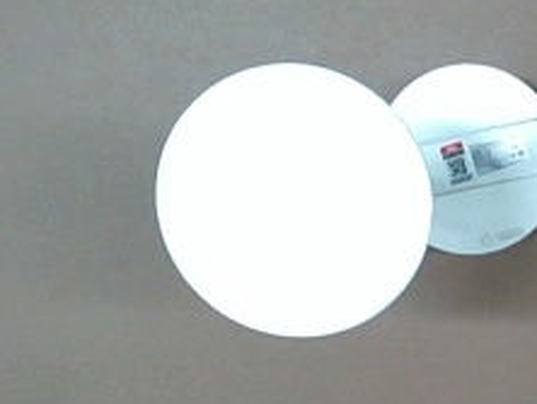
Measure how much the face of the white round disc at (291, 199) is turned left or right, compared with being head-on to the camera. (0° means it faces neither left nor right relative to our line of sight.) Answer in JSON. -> {"direction": "left", "degrees": 13}
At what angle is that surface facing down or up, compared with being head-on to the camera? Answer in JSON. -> {"direction": "down", "degrees": 4}
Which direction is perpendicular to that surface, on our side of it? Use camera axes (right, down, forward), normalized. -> x=-0.24, y=0.07, z=-0.97
